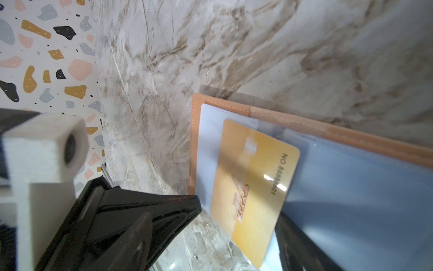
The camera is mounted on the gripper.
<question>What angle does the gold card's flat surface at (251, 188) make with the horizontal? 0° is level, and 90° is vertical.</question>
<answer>4 degrees.</answer>
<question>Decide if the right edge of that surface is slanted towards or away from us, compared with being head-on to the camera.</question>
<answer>Towards us.</answer>
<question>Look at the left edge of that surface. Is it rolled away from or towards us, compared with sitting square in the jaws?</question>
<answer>Away from us.</answer>
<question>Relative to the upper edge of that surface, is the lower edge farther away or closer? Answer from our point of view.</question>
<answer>Farther away.</answer>
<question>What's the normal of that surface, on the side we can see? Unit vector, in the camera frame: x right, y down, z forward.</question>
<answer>(-0.73, 0.10, -0.68)</answer>
